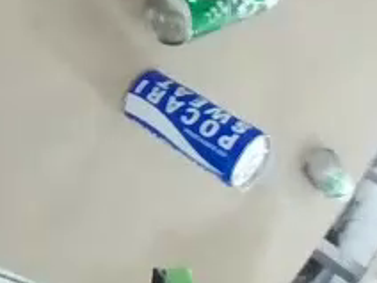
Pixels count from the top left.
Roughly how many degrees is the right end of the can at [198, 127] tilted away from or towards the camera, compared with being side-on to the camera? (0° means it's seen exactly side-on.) 32° towards.
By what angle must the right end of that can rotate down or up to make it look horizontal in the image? Turn it 32° up.
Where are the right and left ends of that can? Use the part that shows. [264, 169] and [131, 85]
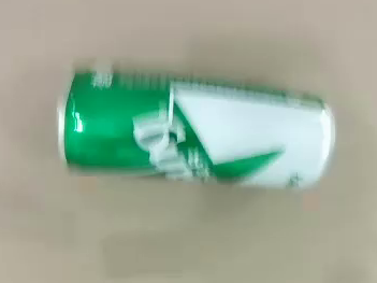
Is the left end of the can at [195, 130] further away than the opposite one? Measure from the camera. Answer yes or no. No.
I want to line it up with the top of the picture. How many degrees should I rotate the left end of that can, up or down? Turn it 6° down.
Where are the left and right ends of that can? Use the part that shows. [57, 121] and [333, 148]
